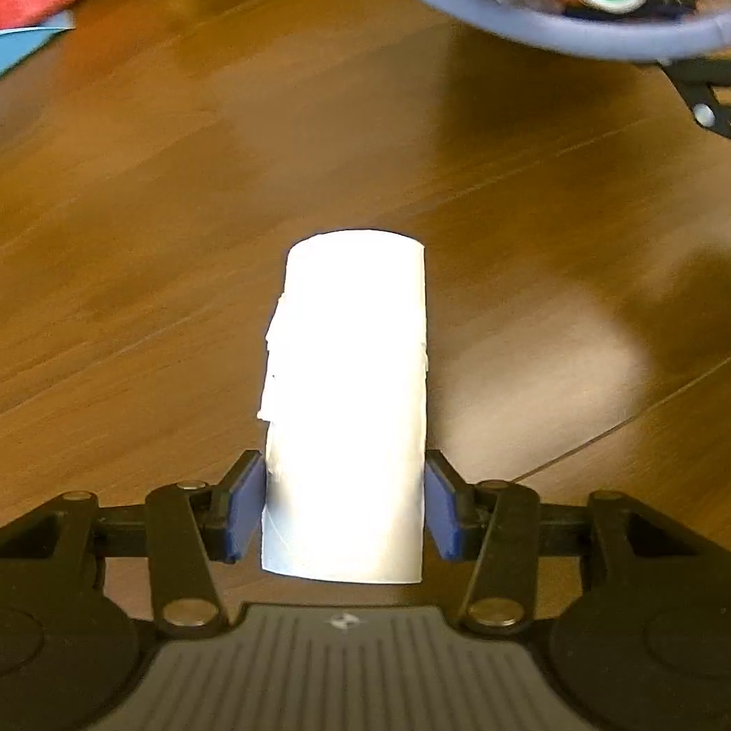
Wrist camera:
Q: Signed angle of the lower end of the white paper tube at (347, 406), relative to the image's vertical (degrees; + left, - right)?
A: 1
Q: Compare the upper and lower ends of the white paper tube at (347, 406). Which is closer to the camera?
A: lower
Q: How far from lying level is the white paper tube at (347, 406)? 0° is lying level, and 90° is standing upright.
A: 3 degrees
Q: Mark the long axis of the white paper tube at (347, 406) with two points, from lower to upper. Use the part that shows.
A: (344, 581) and (351, 229)
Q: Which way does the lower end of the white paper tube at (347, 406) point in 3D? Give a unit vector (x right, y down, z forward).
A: [-0.01, 0.96, -0.28]
